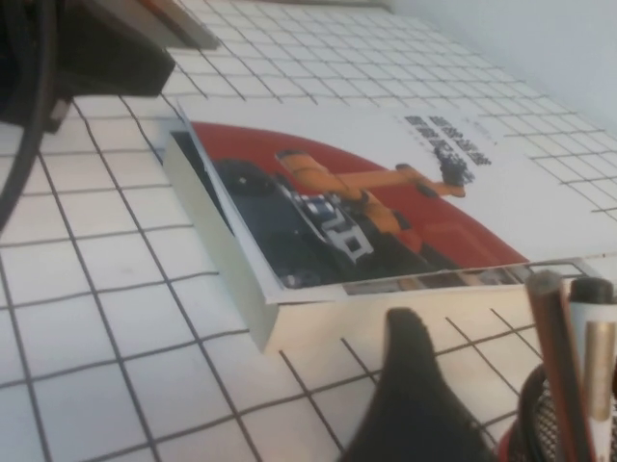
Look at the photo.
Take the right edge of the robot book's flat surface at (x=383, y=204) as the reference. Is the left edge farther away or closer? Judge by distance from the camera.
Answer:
Closer.
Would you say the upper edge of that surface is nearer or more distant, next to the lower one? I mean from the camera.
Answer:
More distant.
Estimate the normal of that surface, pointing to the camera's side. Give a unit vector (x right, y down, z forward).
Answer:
x=0.26, y=-0.78, z=-0.57
